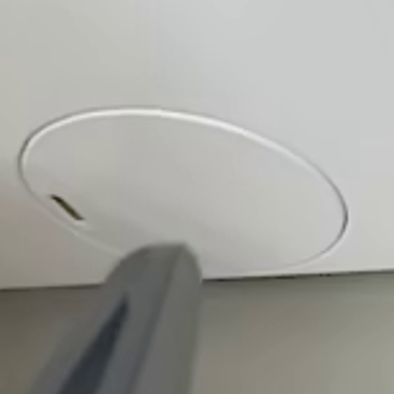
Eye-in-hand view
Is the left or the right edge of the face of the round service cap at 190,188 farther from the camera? the left edge
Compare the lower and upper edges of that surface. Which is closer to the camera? the upper edge
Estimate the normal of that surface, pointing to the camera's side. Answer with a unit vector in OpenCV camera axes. [-0.19, 0.87, -0.46]
